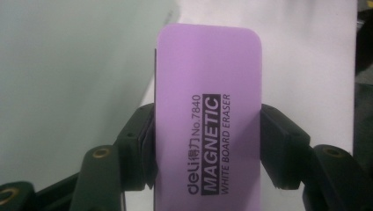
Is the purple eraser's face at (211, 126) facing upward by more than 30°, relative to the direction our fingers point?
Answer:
No
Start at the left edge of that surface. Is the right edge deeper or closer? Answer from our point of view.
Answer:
Deeper
